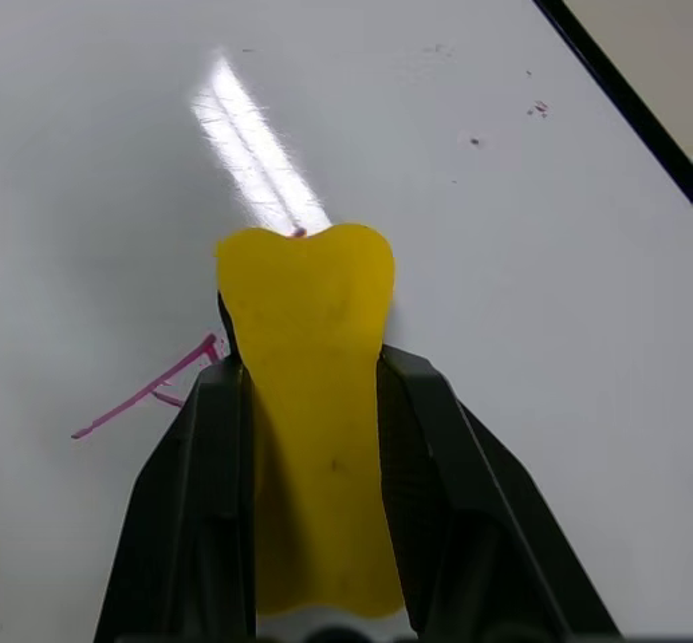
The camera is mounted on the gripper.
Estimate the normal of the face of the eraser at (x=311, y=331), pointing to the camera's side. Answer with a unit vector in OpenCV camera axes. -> (0.15, -0.17, -0.97)
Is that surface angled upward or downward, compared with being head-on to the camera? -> Up
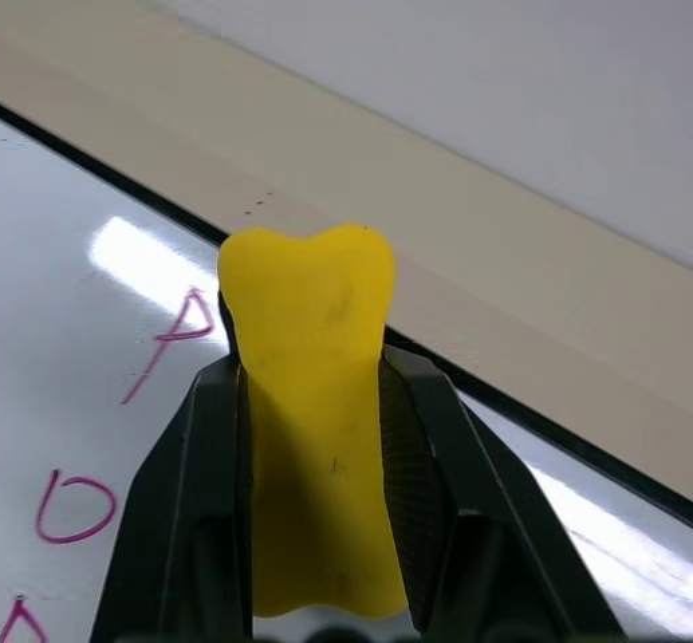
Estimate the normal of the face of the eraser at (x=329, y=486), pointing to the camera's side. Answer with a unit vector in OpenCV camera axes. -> (0.19, -0.02, -0.98)
